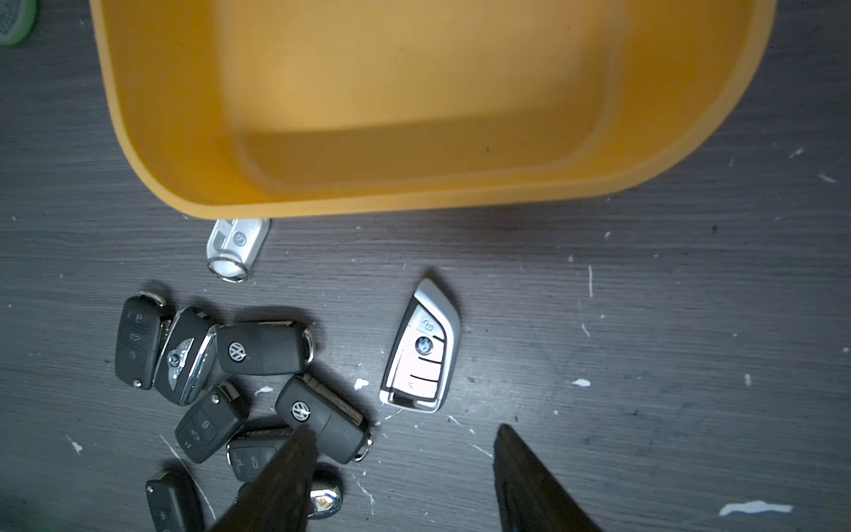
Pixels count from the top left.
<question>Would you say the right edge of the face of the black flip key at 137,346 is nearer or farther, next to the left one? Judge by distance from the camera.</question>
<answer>nearer</answer>
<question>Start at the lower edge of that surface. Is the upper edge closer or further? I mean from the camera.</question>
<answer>closer</answer>
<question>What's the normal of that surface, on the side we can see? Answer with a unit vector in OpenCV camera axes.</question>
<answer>(-0.07, 0.13, -0.99)</answer>
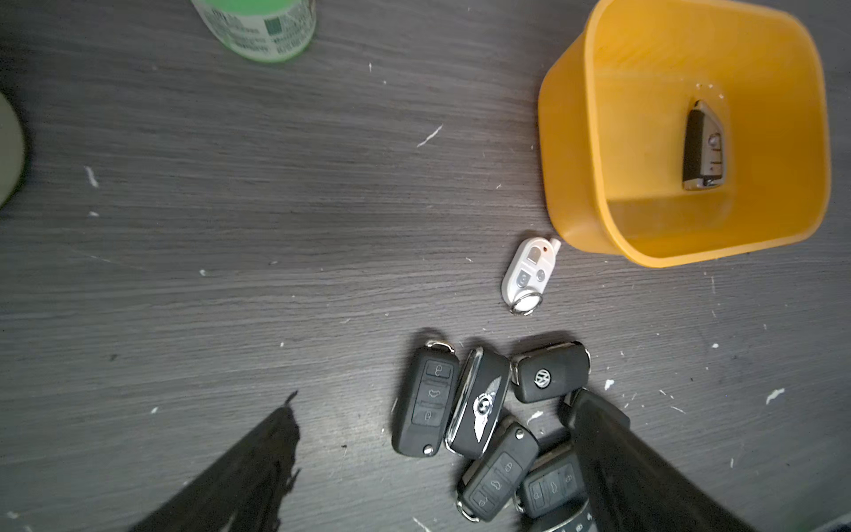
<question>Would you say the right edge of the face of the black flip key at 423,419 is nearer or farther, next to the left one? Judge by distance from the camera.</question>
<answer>farther</answer>
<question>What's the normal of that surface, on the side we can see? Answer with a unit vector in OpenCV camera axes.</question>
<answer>(0.31, 0.05, -0.95)</answer>
